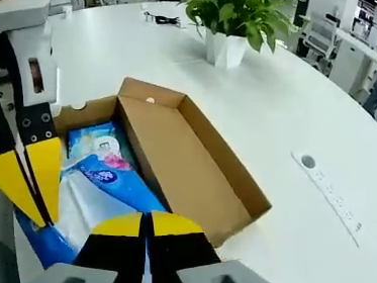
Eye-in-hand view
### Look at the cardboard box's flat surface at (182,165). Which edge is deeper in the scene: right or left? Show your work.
Normal (right, down, forward): (0.54, -0.71, -0.44)
Result: The right edge.

